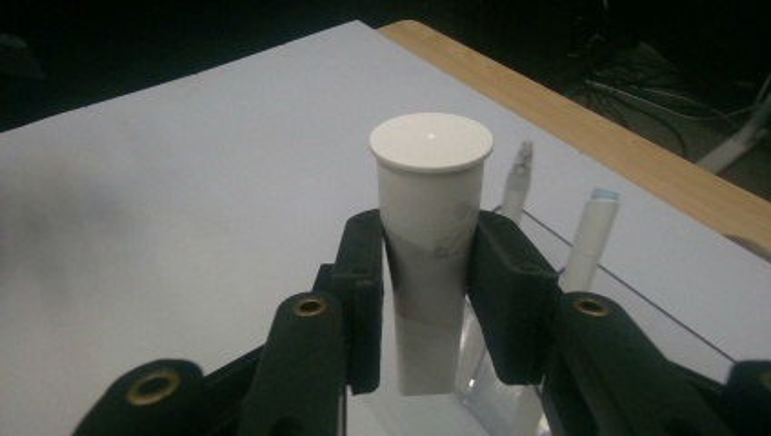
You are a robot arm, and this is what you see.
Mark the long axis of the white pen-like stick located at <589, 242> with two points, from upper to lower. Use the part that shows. <607, 190> and <572, 293>
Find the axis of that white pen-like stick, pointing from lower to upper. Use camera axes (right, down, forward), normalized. x=0.09, y=-0.91, z=-0.41
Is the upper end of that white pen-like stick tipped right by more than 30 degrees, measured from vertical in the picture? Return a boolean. false
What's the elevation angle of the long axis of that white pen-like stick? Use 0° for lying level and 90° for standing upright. 65 degrees
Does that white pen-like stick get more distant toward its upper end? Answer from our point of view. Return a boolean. false
